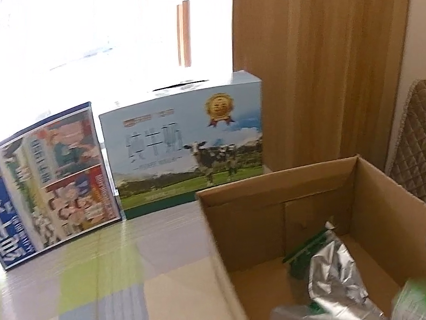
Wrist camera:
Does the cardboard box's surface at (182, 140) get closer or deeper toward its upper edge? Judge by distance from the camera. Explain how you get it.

Normal (right, down, forward): x=0.17, y=0.36, z=-0.92
Result: closer

